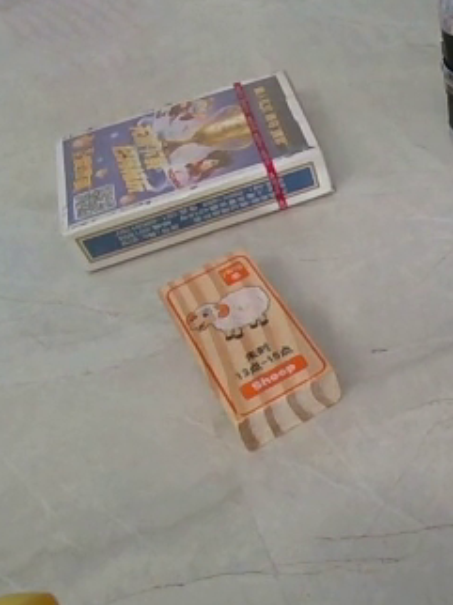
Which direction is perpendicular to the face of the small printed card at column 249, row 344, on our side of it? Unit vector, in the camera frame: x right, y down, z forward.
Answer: (-0.35, -0.65, -0.68)
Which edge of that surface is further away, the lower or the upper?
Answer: Upper
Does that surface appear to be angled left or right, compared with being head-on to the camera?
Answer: Left
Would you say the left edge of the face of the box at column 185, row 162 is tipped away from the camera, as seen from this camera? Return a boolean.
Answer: True
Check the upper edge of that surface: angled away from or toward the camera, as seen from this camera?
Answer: Away
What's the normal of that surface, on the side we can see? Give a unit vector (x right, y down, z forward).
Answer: (-0.31, -0.66, -0.68)
